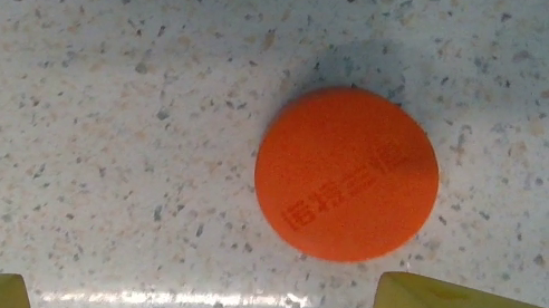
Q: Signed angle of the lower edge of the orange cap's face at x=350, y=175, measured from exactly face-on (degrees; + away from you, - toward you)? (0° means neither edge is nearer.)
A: 14
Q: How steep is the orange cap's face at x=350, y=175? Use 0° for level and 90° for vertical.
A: 2 degrees
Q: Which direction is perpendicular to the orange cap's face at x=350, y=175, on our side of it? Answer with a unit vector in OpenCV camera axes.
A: (-0.03, 0.20, -0.98)
